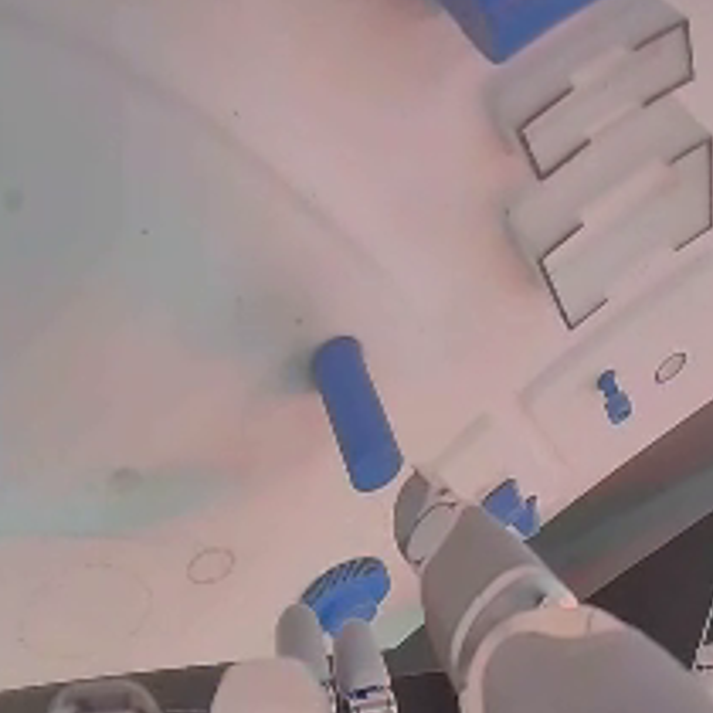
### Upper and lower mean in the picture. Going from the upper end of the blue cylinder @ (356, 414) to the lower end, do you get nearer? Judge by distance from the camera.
Yes.

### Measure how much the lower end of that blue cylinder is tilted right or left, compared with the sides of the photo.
Right by 21°.

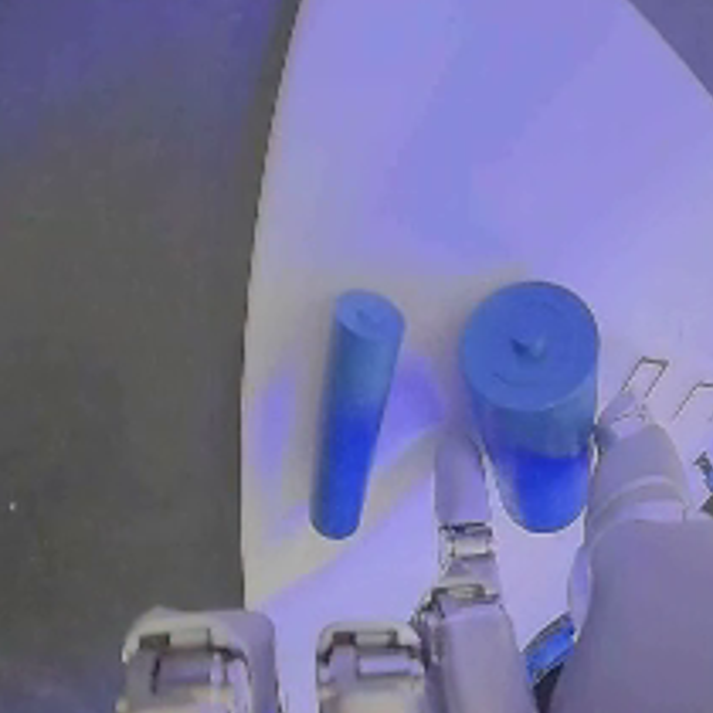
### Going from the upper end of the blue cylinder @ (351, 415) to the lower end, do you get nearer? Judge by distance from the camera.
No.

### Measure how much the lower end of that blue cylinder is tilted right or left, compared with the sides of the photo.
Left by 9°.

